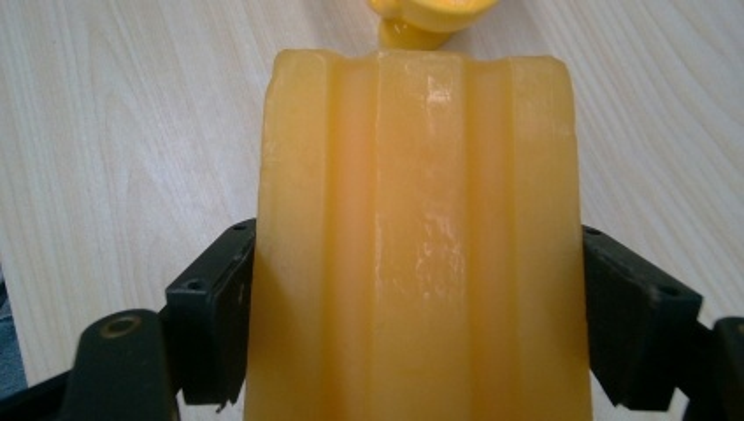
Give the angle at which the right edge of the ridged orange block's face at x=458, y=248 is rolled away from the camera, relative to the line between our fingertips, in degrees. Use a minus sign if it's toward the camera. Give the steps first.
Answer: Normal (right, down, forward): (0.05, -0.16, -0.99)
Line between the fingertips: (1.00, 0.01, 0.01)
Result: 2
